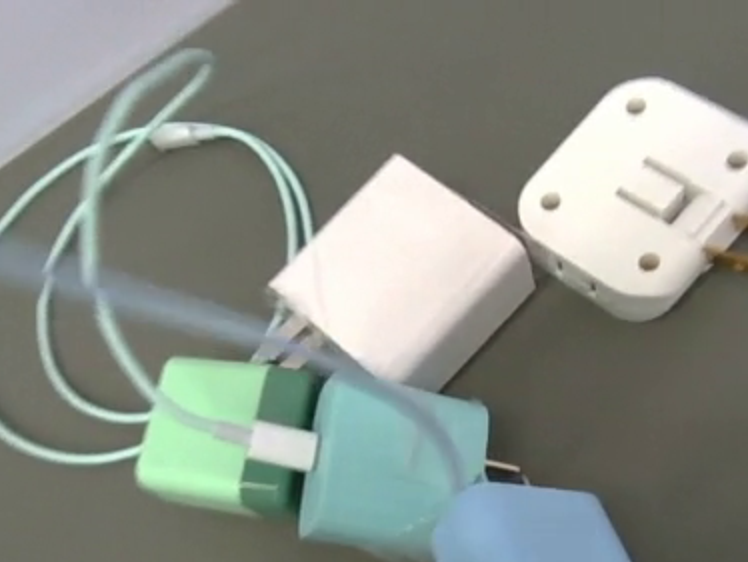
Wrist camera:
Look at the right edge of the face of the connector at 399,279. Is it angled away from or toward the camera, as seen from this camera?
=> Toward
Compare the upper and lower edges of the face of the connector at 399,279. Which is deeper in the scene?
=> Upper
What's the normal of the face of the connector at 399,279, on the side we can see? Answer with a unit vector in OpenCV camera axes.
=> [-0.28, -0.50, -0.82]
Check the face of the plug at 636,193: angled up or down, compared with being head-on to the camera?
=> Up
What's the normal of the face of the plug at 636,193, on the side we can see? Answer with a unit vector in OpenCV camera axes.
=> [-0.30, -0.49, -0.82]
